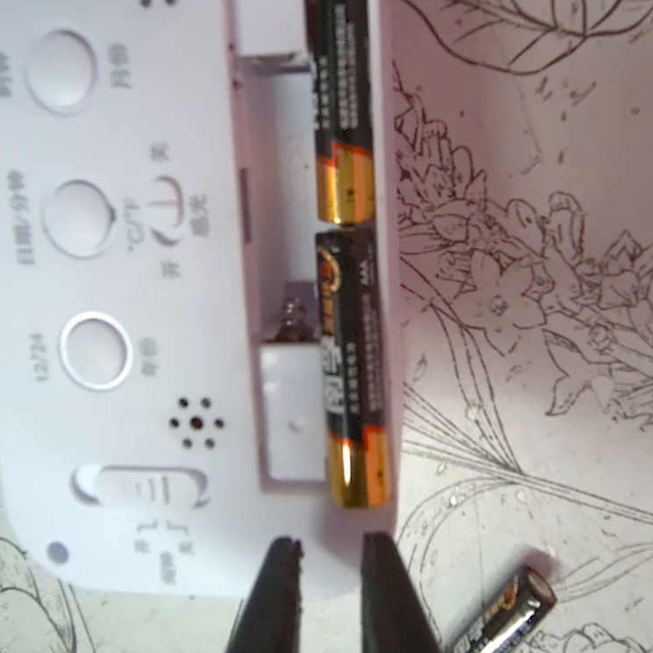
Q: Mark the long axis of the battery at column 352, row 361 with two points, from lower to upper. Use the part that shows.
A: column 361, row 507 and column 343, row 227
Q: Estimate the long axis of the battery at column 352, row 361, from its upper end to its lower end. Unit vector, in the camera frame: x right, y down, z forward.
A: [0.07, 0.95, 0.31]
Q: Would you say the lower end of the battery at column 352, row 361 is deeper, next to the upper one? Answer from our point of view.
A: yep
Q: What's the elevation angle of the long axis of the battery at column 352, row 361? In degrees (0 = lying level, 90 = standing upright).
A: 0 deg
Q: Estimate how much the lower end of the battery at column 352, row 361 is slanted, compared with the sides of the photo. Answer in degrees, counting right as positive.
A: 4
